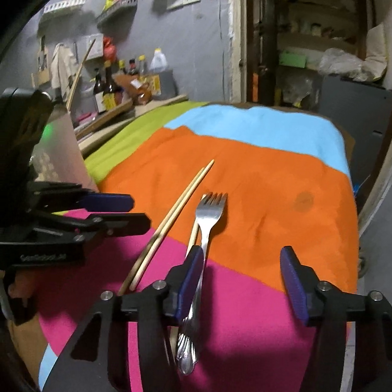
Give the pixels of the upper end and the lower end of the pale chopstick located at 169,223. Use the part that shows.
213,159 and 130,290
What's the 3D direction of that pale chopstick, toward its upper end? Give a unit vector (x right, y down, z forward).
x=0.42, y=-0.64, z=0.64
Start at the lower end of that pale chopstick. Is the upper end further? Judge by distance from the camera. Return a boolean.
True
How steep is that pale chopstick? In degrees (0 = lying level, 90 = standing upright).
0 degrees.
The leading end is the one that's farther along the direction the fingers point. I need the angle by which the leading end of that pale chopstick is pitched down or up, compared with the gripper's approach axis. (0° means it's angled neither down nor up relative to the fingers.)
28 degrees up.
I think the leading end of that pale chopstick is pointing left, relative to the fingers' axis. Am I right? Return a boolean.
False
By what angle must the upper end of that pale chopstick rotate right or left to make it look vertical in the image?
Turn it 33 degrees left.
